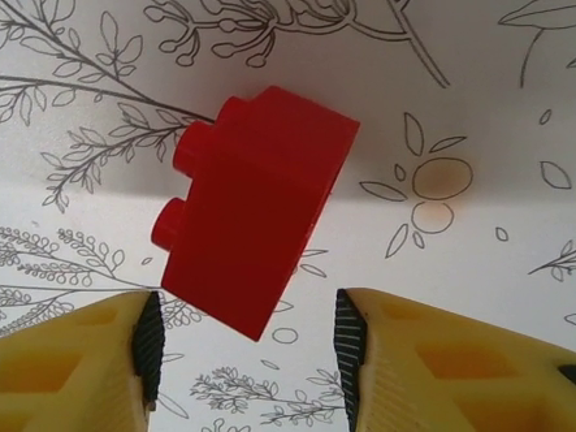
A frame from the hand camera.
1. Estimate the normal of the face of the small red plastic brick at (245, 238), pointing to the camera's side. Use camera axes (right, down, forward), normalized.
[-0.14, 0.42, -0.90]
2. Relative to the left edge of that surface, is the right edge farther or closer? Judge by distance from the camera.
closer
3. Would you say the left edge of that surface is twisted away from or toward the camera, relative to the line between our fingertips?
away
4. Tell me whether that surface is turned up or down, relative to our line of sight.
down
